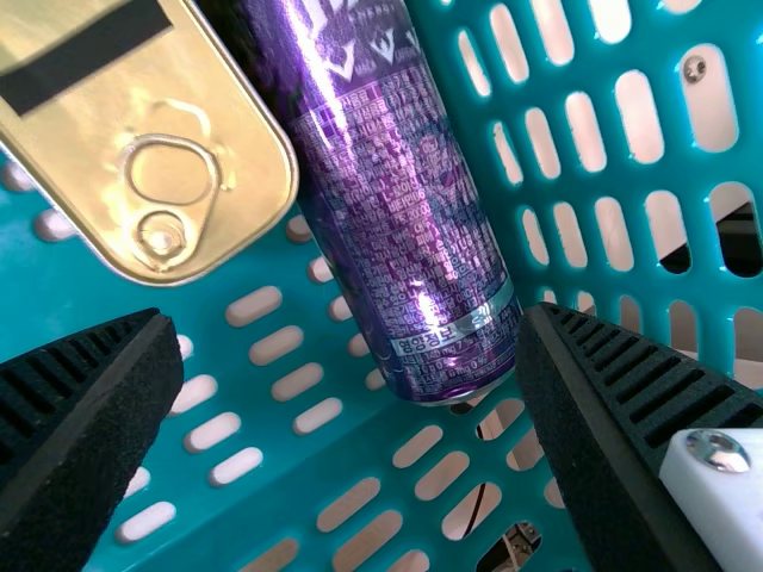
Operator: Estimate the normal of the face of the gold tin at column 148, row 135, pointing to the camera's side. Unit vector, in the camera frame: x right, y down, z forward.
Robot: x=0.33, y=0.13, z=-0.94
